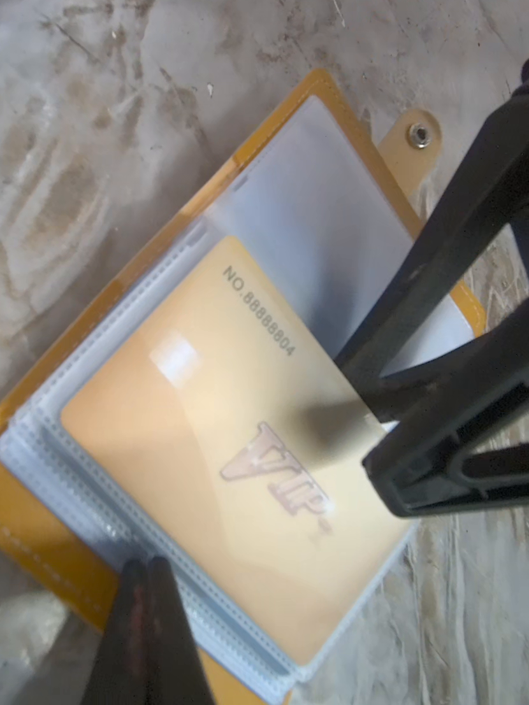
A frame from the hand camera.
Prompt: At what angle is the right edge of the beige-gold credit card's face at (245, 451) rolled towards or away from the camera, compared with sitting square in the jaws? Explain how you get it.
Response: Normal (right, down, forward): x=0.54, y=0.02, z=-0.84
Line between the fingertips: x=0.96, y=-0.01, z=0.28
Result: away from the camera by 16°

